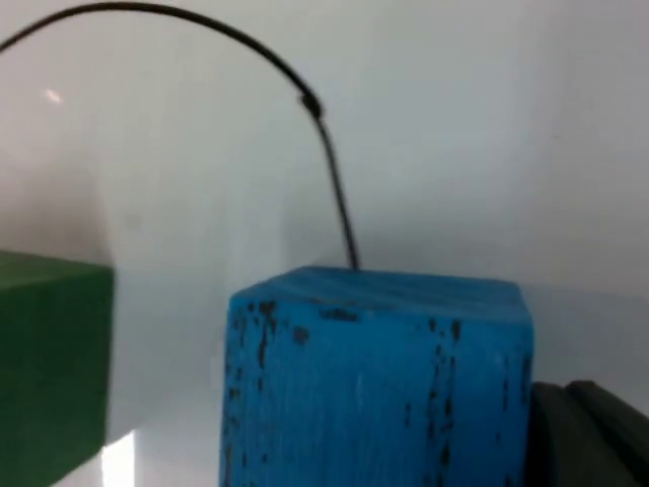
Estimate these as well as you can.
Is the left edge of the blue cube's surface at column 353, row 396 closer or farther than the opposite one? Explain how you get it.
Normal (right, down, forward): x=-0.24, y=-0.03, z=-0.97
Result: Farther.
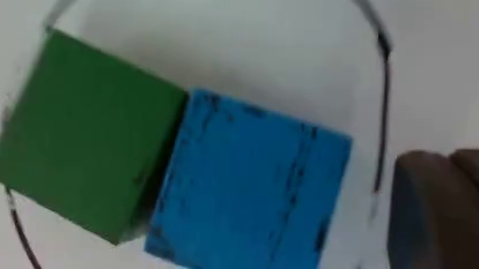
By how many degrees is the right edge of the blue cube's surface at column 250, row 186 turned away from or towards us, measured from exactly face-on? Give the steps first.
Normal (right, down, forward): x=-0.07, y=-0.03, z=-1.00
Result: 3 deg towards us.
